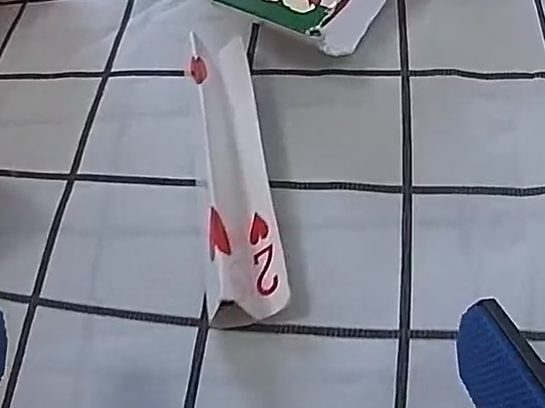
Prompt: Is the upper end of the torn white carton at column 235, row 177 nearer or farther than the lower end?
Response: farther

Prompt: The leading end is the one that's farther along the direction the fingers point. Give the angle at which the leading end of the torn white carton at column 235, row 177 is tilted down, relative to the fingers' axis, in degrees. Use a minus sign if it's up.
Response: -38

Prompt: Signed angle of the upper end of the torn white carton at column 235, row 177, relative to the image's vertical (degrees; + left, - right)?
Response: 8

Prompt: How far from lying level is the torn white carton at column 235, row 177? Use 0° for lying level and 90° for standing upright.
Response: 1°

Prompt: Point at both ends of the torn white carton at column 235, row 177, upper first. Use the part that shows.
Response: column 215, row 31 and column 255, row 324

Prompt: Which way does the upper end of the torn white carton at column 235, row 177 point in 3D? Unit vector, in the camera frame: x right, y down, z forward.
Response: x=-0.15, y=-0.85, z=0.50

